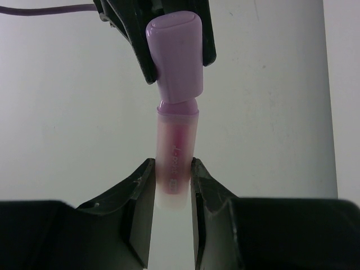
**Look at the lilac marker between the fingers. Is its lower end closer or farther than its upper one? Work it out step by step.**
Ends: lower (171, 208); upper (182, 11)
Axis, upper to lower (right, down, forward): x=-0.06, y=0.85, z=0.52
Result: Farther.

